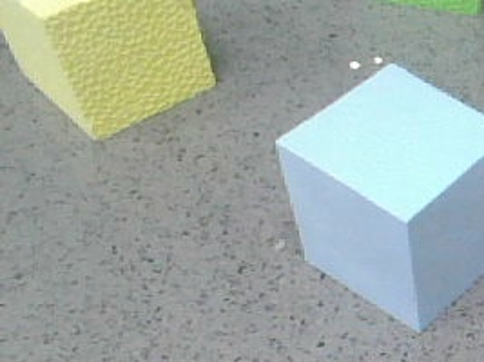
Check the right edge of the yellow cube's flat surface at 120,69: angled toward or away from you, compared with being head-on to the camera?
Away from me

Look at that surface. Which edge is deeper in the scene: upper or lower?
The lower edge

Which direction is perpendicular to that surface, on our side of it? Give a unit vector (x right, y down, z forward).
[0.54, 0.49, -0.68]

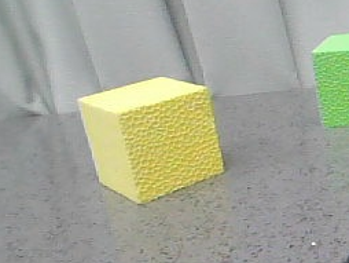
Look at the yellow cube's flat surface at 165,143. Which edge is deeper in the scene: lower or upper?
The lower edge

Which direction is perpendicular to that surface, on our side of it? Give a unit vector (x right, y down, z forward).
[0.45, 0.17, -0.88]

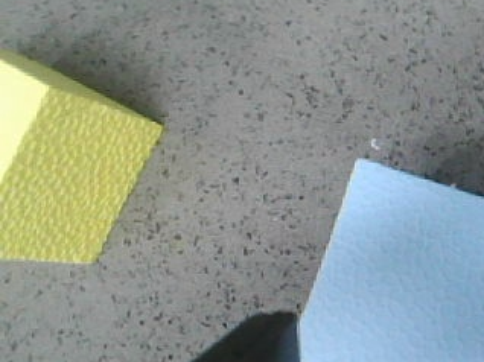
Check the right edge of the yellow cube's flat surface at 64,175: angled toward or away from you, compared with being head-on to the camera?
Away from me

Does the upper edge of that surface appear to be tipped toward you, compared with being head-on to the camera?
Yes

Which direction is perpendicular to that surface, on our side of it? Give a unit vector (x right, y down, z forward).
[0.76, 0.42, -0.49]

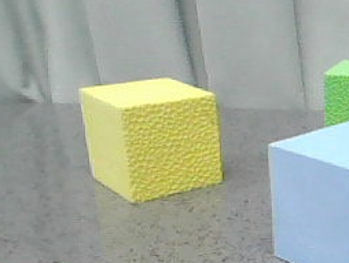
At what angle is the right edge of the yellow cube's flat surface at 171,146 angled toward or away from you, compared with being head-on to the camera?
Away from me by 27 degrees

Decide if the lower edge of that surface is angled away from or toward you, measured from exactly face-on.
Away from me

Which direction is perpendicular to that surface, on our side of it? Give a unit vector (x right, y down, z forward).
[0.44, 0.21, -0.87]

